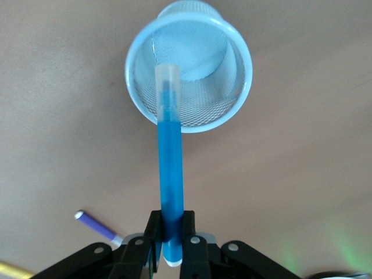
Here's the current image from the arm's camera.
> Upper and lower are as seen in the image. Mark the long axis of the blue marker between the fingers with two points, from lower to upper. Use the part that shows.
(173,266) and (167,64)
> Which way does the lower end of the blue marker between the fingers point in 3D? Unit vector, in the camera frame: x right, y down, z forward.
(0.02, 1.00, 0.05)
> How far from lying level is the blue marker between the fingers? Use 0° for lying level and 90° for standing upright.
35°
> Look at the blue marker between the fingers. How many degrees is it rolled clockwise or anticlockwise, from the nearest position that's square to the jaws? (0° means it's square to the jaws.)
anticlockwise by 1°
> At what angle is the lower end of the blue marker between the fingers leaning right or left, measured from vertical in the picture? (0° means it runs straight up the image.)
right by 2°
